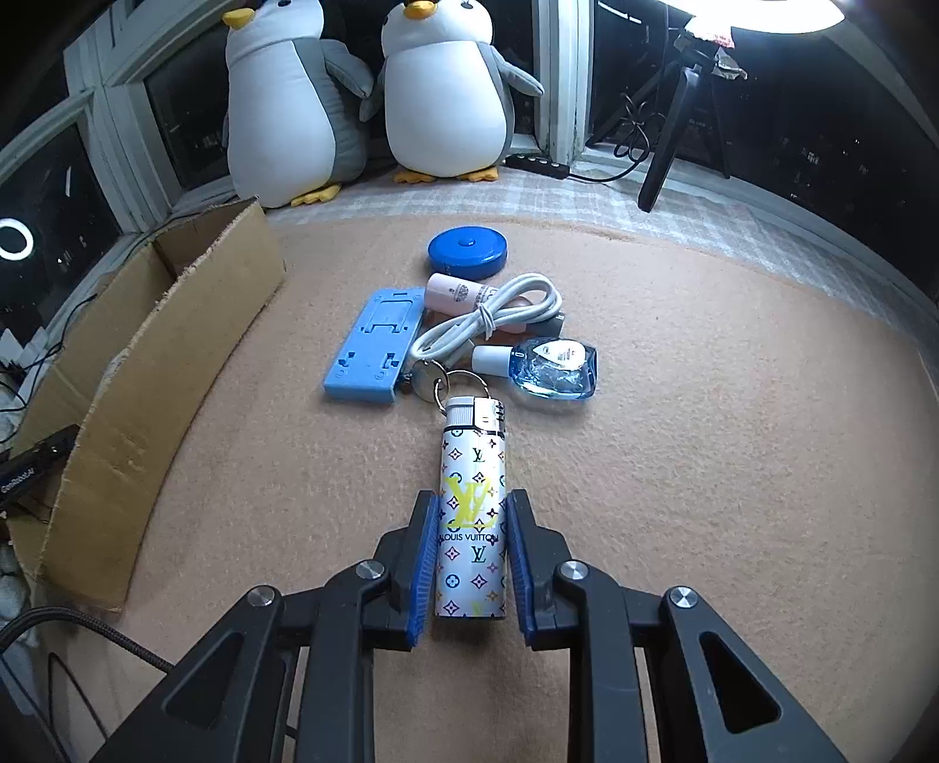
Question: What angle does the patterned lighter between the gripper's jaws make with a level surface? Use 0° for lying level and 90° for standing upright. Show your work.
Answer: Ends: upper x=471, y=396; lower x=470, y=618
Axis, lower to upper (right, down, forward): x=0.01, y=-0.84, z=0.54
Up: x=-0.06, y=-0.60, z=-0.80
Result: 4 deg

